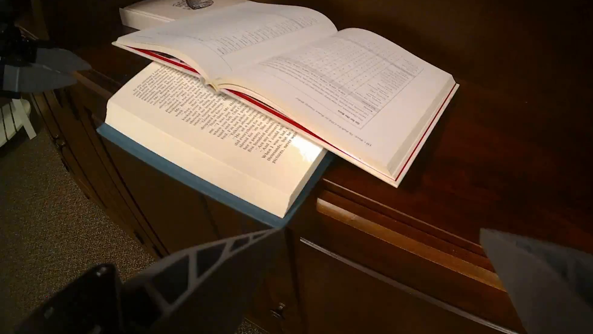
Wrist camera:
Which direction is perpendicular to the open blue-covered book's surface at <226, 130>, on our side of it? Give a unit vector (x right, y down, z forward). [-0.16, -0.51, -0.85]
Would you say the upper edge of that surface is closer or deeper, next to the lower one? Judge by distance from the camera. deeper
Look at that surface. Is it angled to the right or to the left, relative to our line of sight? left
